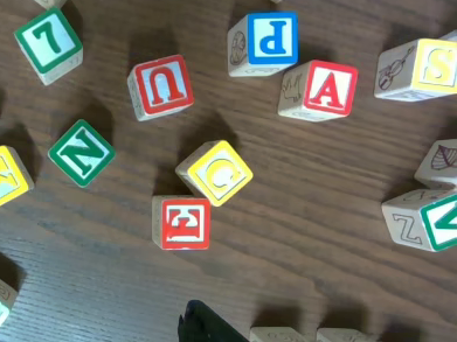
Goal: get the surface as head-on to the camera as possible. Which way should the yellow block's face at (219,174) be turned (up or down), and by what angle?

Turn it up by 1°

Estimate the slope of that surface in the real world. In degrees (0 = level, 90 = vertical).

1°

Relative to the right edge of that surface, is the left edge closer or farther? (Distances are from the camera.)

Closer

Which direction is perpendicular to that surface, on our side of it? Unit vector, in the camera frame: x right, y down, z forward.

(0.37, 0.01, -0.93)

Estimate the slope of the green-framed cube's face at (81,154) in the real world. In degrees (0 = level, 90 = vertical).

0°

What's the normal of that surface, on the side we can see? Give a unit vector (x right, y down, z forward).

(0.37, 0.01, -0.93)

